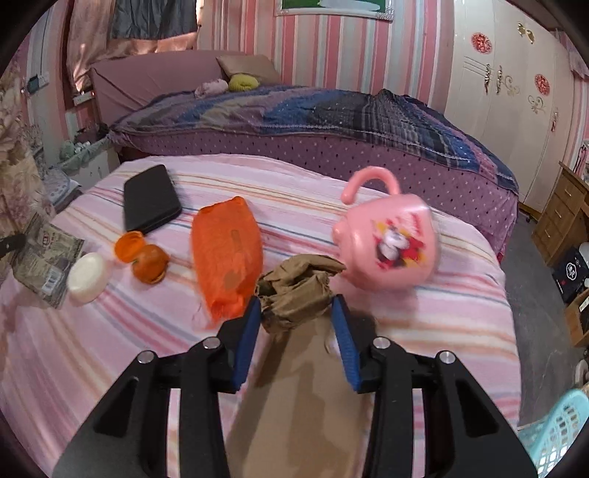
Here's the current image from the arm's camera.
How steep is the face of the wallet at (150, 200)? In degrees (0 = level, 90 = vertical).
7 deg

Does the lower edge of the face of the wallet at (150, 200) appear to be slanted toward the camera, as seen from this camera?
yes

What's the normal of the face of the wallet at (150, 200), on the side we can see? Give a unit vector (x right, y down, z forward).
x=-0.01, y=-0.65, z=-0.76

